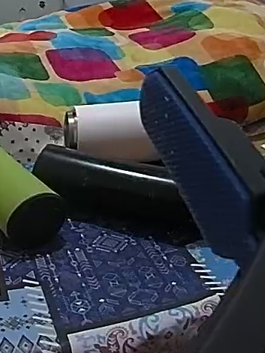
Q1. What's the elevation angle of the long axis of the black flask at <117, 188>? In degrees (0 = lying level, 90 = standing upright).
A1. 6 deg.

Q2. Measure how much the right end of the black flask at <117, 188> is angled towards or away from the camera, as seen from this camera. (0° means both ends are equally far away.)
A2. 14 deg towards the camera.

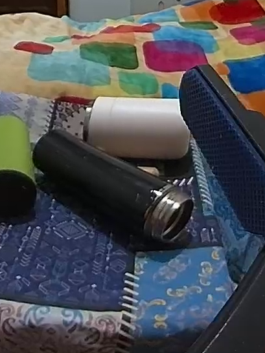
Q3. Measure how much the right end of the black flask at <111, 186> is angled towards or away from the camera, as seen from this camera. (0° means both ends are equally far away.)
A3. 35 deg towards the camera.

